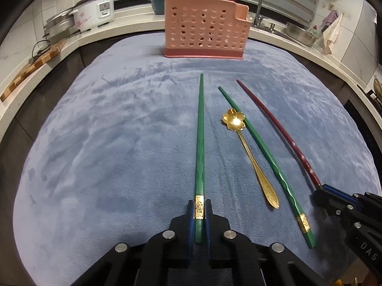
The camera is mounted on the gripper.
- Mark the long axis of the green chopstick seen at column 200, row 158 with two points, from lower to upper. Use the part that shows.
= column 199, row 243 and column 201, row 73
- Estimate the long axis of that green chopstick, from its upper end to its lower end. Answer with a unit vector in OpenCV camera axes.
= (-0.05, 0.79, -0.61)
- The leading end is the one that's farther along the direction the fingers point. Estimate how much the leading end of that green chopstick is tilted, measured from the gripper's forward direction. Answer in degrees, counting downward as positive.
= -45
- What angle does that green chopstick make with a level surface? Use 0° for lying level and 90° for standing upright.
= 0 degrees.
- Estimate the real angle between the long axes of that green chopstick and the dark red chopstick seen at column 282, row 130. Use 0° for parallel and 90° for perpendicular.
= 23 degrees.
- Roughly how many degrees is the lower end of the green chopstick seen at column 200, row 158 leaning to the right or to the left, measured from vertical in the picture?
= 1 degree left.
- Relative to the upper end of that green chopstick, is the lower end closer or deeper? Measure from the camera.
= Closer.
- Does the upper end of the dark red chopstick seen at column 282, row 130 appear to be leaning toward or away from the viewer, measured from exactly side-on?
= Away.
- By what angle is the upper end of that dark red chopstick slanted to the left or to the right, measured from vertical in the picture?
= 38 degrees left.
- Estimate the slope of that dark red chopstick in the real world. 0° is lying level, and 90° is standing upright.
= 1 degree.
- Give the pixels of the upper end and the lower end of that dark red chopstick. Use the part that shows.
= column 236, row 80 and column 319, row 187
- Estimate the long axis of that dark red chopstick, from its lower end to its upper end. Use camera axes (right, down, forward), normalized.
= (-0.34, -0.75, 0.57)
